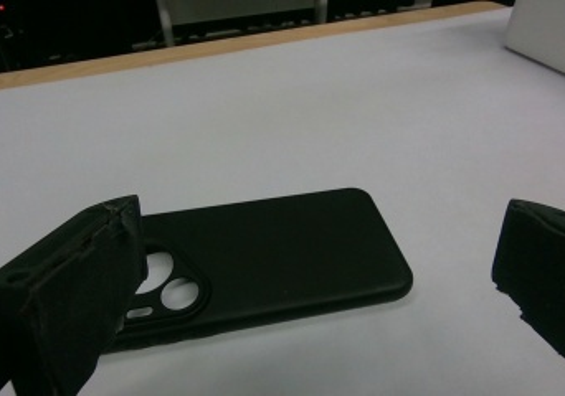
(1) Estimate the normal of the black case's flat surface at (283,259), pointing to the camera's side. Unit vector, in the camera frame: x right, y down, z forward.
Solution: x=0.01, y=-0.71, z=-0.70
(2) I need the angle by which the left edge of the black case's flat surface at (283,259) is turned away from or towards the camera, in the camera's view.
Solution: 1 degree towards
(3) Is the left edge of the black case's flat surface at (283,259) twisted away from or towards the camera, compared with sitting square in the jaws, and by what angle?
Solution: 1 degree towards
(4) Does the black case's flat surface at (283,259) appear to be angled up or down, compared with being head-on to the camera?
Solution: up
